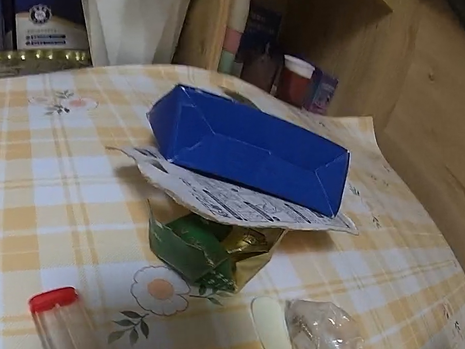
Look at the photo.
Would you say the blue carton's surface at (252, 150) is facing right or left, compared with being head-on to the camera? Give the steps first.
Normal (right, down, forward): [0.24, 0.06, -0.97]
Result: right

